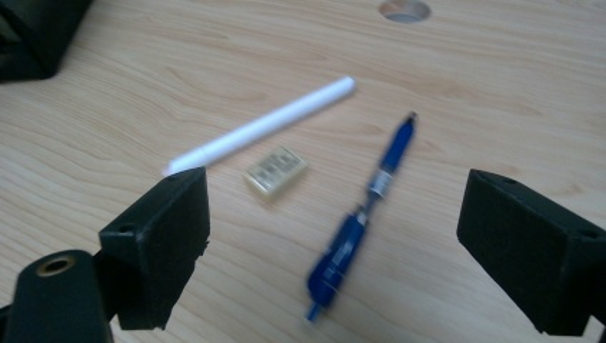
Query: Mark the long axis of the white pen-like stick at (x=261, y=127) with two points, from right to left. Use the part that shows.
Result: (x=354, y=82) and (x=164, y=175)
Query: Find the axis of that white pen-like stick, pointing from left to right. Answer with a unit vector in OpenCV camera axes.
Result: x=0.83, y=-0.47, z=0.29
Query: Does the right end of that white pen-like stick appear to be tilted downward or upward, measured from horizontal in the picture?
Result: upward
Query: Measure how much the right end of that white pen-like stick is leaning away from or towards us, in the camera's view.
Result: 16 deg away from us
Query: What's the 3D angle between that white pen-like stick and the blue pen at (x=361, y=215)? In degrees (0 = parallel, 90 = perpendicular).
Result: 26 deg
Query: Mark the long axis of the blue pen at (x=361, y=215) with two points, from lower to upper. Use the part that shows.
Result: (x=305, y=317) and (x=416, y=114)
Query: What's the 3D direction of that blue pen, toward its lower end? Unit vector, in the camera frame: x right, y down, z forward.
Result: x=-0.51, y=0.72, z=-0.47
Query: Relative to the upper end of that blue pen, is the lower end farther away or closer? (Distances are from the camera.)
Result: closer
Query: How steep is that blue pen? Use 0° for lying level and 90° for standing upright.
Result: 1 deg
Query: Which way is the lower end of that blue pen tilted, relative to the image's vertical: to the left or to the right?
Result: to the left
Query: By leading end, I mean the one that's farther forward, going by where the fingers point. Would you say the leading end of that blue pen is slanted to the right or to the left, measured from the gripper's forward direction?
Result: to the right
